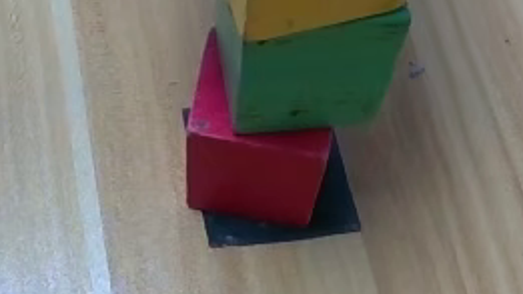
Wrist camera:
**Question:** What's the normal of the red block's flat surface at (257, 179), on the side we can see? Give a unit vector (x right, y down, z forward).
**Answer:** (-0.12, 0.75, -0.65)

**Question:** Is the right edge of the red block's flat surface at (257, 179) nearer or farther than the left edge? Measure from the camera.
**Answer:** Nearer

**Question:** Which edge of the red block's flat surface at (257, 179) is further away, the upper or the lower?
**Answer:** Lower

